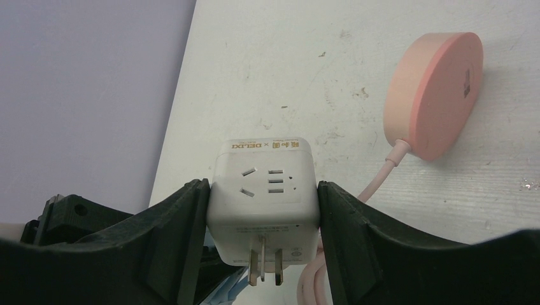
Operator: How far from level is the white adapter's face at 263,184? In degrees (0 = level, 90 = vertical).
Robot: 42°
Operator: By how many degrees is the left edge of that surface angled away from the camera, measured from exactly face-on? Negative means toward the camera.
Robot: 8
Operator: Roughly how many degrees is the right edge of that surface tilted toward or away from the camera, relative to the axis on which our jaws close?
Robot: toward by 6°
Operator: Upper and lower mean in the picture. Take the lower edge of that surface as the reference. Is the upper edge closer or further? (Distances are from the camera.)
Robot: further
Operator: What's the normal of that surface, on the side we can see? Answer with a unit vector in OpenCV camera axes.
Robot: x=-0.09, y=-0.63, z=-0.77
